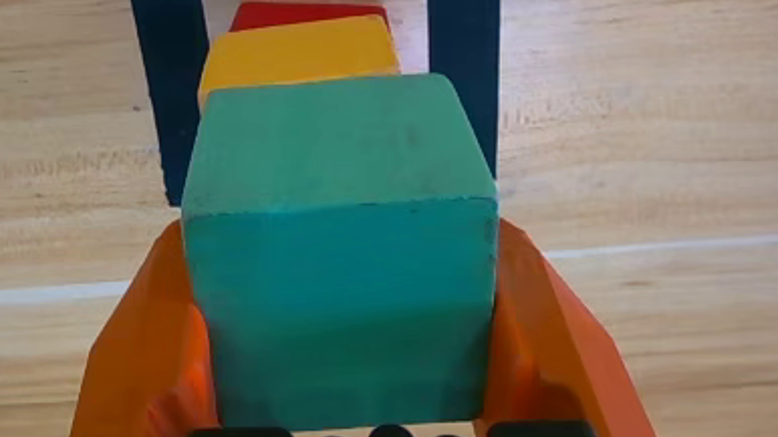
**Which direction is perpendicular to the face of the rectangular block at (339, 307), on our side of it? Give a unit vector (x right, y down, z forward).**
(0.11, 0.51, -0.85)

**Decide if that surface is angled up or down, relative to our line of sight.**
down

